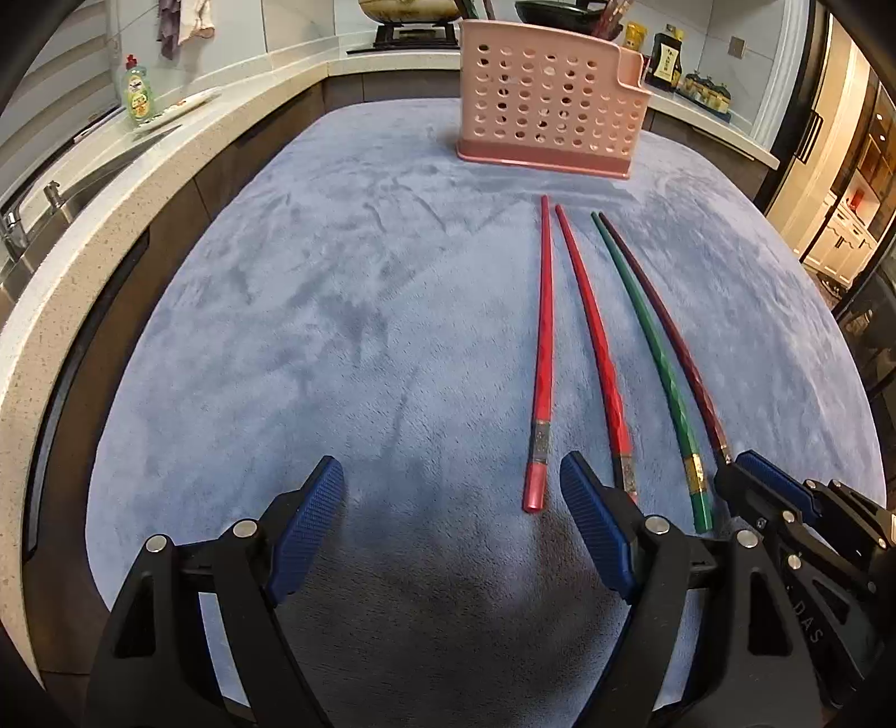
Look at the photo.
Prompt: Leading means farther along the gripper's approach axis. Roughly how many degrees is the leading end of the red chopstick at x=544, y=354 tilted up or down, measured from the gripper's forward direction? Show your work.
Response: Ends: upper x=544, y=195; lower x=531, y=512
Axis, lower to upper (right, down, forward): [0.19, -0.82, 0.54]
Fingers: [-0.01, -0.27, 0.96]
Result: 41 degrees up

